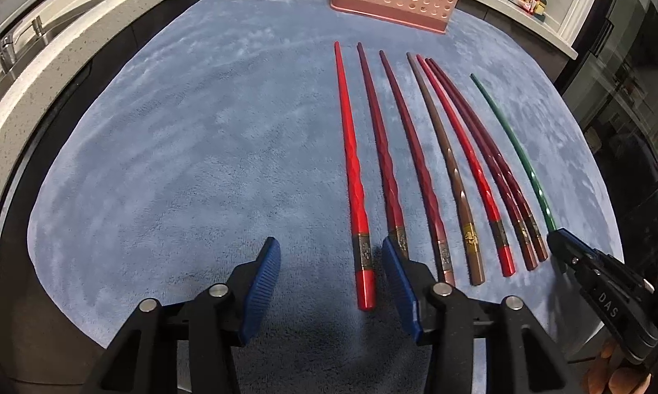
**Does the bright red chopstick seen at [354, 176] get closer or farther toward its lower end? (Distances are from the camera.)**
closer

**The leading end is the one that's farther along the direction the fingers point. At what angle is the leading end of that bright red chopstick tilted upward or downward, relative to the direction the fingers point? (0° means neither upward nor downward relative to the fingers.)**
42 degrees up

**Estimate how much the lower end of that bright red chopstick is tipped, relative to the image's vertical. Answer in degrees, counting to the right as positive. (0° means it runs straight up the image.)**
7

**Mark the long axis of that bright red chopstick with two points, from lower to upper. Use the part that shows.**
[367, 311] and [336, 41]

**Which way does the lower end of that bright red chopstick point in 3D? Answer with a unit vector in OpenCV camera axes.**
[0.05, 0.89, -0.46]

